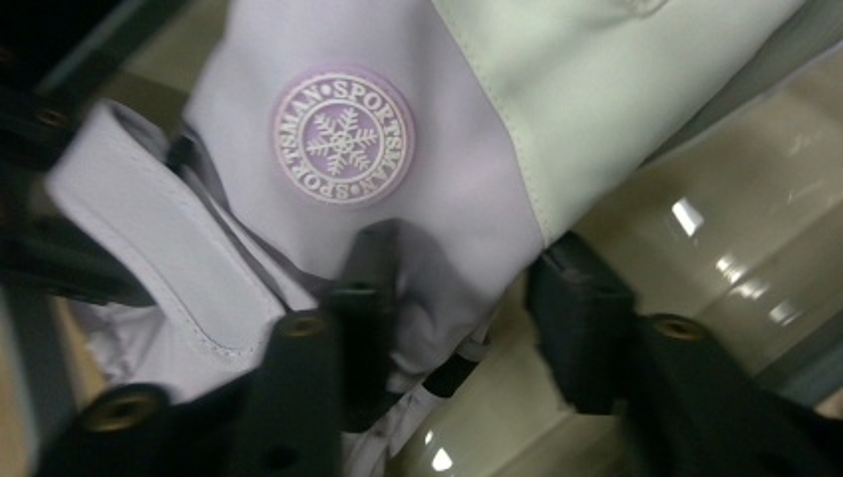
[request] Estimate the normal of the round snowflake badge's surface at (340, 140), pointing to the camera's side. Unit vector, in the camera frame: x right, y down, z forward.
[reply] (-0.04, 0.24, -0.97)
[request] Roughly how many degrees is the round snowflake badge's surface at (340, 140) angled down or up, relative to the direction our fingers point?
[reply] 4 deg up
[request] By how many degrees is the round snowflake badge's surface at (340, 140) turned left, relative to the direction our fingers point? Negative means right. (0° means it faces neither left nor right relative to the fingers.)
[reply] 2
